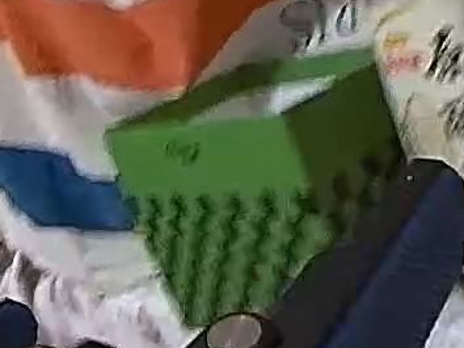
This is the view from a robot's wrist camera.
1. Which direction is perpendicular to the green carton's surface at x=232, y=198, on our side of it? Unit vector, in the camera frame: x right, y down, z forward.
[-0.69, 0.41, -0.60]
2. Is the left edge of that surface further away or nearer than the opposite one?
further away
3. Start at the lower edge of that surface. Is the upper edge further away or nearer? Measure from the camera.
nearer
